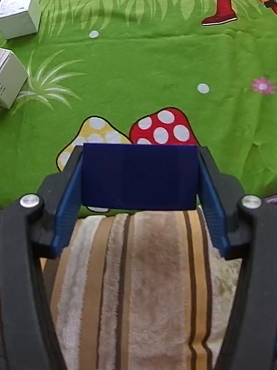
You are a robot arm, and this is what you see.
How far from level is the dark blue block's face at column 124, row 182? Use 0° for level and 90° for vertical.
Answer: 17°
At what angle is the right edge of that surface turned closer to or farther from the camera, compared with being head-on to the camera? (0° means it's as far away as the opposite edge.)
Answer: closer by 3°
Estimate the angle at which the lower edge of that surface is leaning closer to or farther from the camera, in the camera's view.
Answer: farther by 6°
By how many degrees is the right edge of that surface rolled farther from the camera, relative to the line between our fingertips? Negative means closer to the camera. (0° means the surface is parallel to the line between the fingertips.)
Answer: 1
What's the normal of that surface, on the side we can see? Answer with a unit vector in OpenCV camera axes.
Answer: [0.00, 0.10, -0.99]
